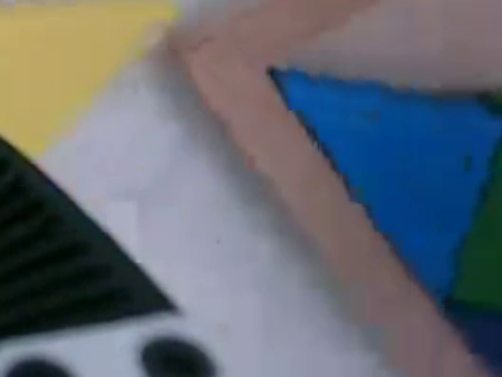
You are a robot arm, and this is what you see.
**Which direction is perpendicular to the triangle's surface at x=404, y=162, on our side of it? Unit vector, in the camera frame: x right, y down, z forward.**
x=0.13, y=0.56, z=-0.82

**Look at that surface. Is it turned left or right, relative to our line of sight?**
Right.

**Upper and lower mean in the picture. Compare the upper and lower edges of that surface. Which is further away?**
The lower edge.

